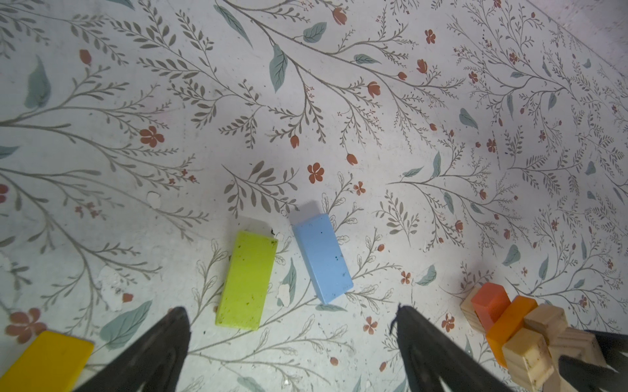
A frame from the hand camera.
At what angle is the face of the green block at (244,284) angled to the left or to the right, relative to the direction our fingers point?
To the right by 19°.
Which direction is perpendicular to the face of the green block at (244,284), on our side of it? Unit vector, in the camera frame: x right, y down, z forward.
(0.37, -0.09, -0.92)
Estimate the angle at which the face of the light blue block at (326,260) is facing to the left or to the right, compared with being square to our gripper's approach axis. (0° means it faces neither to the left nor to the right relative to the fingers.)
To the right by 17°.
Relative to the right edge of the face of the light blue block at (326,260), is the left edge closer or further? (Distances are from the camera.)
Closer.
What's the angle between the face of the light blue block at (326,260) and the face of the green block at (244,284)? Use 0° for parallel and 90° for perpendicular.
2°.
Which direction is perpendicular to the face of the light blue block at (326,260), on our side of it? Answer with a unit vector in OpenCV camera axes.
(0.34, -0.08, -0.94)
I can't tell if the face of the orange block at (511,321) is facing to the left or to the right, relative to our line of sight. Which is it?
To the left.
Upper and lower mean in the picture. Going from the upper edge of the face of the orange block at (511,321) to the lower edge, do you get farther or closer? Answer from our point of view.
Closer.
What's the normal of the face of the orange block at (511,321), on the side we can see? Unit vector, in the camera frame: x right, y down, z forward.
(-0.48, -0.87, -0.10)
